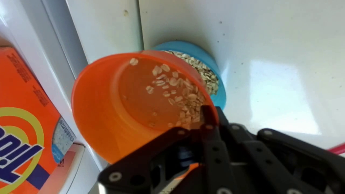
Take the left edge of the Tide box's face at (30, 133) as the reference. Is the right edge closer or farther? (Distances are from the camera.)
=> Farther.
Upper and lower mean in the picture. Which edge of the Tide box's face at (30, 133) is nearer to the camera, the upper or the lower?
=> Upper.
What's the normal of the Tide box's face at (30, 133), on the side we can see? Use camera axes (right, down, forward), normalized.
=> (0.96, 0.09, -0.28)
